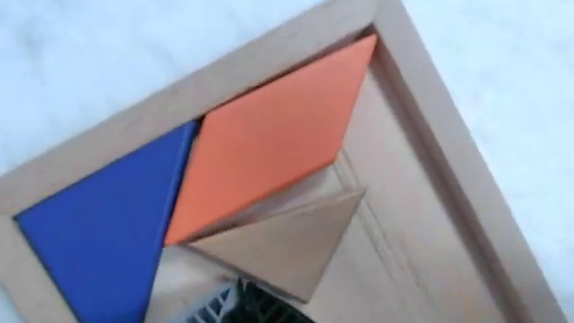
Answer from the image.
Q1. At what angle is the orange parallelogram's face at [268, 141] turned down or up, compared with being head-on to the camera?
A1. 9° up

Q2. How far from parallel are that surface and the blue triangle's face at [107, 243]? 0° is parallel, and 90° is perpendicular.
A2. 2°

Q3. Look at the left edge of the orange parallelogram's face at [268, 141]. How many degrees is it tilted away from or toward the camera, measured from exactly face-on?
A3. 4° toward

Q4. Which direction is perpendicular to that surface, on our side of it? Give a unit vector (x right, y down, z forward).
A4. [0.10, -0.12, -0.99]

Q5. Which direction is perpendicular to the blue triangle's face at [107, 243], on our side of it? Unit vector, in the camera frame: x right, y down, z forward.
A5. [0.08, -0.10, -0.99]

